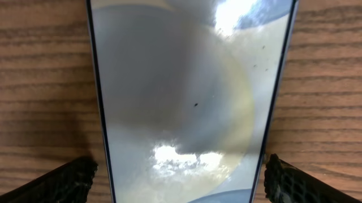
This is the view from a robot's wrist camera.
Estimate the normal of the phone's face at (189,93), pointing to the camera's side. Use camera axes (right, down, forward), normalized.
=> x=-0.01, y=0.33, z=-0.94
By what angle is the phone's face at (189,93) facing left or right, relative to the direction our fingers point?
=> 0 degrees
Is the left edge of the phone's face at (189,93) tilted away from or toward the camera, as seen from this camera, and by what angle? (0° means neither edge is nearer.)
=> toward by 2 degrees
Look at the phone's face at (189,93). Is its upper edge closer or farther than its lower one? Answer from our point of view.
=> closer
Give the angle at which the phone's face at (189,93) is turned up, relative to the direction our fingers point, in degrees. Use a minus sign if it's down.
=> 7
